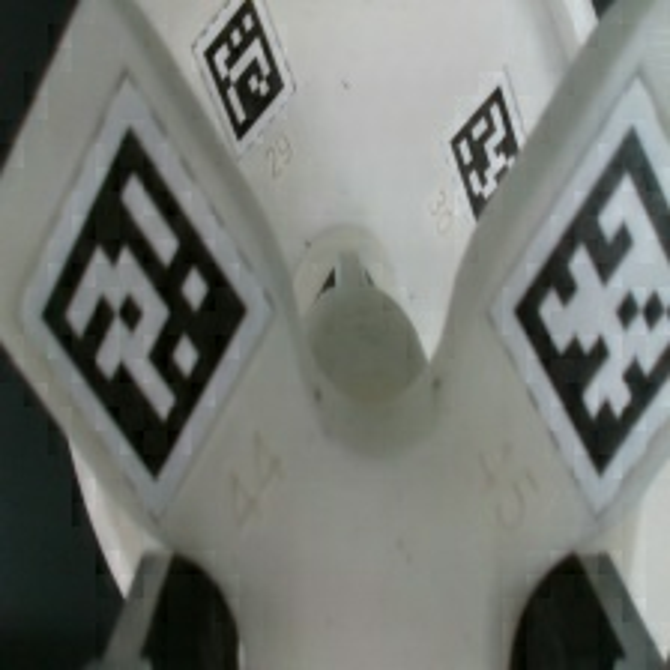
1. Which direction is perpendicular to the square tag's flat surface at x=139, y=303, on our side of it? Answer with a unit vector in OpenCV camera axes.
x=0.03, y=0.31, z=-0.95
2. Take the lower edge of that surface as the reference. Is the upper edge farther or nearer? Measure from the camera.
nearer
